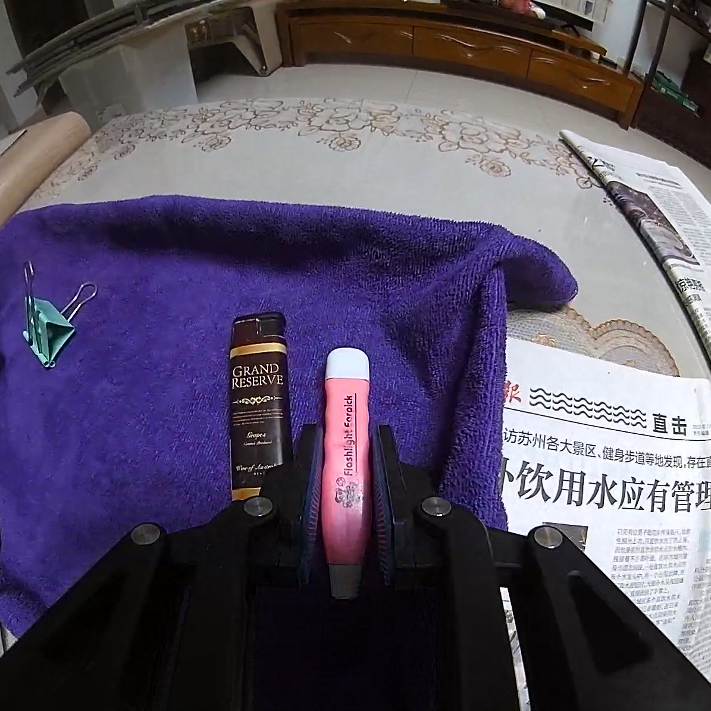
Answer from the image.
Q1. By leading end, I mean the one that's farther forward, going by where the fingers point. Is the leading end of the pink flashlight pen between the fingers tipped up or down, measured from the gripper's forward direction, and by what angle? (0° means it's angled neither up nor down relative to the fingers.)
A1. Up by 45°

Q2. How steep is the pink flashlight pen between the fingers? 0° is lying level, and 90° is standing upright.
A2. 1°

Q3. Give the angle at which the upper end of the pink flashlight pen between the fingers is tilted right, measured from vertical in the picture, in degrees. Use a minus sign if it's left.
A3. 1

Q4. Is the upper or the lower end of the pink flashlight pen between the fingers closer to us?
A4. The lower end

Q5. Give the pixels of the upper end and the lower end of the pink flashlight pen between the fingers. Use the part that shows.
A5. (347, 347) and (344, 598)

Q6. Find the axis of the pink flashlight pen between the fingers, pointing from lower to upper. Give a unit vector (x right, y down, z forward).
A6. x=0.00, y=-0.88, z=0.47

